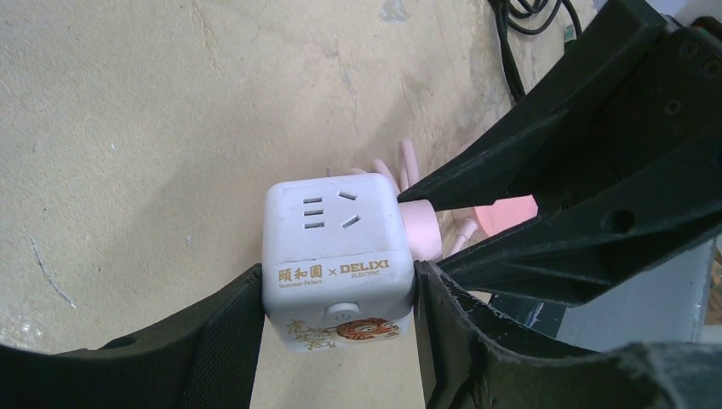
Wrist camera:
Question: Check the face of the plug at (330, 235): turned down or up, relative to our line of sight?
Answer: Up

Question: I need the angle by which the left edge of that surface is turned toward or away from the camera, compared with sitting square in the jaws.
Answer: 2 degrees away

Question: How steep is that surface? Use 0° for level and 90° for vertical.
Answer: 48 degrees

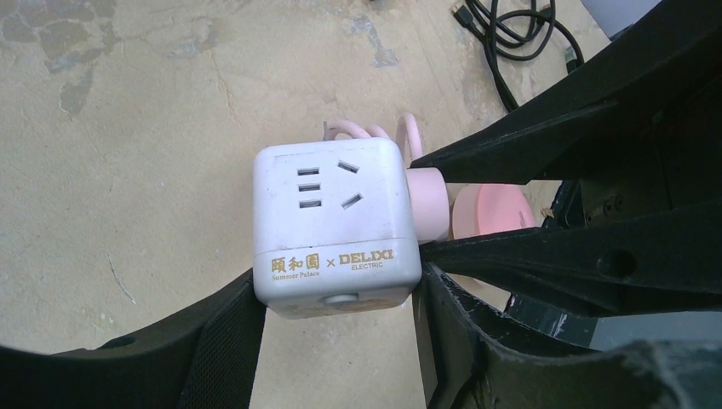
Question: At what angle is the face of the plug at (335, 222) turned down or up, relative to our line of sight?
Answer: 22 degrees up

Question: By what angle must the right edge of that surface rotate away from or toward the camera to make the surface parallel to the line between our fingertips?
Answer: Turn it 2 degrees toward the camera

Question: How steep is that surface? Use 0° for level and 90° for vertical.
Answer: 26 degrees

